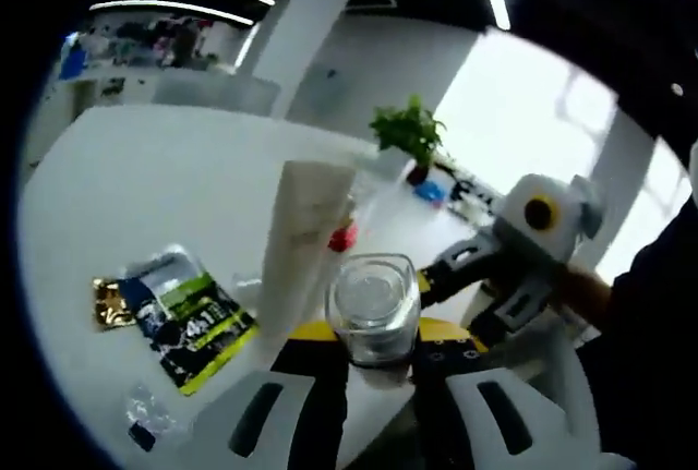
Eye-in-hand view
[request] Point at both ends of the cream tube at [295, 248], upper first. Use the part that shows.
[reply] [323, 158] and [275, 339]
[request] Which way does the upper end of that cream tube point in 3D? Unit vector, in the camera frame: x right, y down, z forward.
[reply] (0.34, -0.82, -0.47)
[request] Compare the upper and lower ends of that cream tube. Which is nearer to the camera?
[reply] Upper
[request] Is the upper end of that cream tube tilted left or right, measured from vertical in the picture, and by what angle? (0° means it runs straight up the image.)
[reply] Right by 15 degrees
